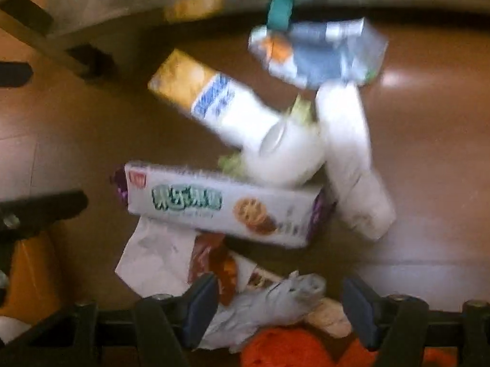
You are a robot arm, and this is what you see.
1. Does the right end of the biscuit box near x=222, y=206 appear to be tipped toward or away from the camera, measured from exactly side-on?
toward the camera
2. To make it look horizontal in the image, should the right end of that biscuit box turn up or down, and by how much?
turn it 13° up
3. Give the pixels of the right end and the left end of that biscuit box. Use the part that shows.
x=326, y=230 and x=119, y=181
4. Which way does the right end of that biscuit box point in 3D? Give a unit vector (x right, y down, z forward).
x=0.94, y=0.20, z=-0.26
